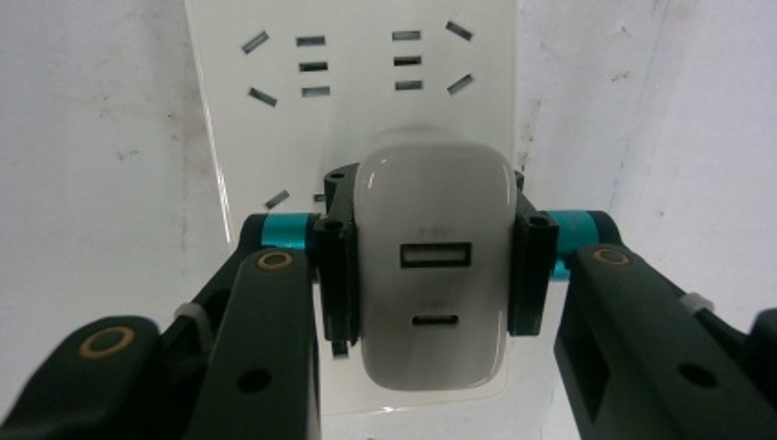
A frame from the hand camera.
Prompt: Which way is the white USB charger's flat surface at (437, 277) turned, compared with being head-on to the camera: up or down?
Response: down

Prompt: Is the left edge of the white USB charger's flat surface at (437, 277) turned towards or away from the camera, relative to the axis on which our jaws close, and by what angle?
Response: 2° towards

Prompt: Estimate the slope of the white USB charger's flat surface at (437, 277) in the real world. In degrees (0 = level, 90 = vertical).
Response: 2°

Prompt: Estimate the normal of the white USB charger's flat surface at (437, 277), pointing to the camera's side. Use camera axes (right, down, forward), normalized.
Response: [0.05, 0.24, -0.97]

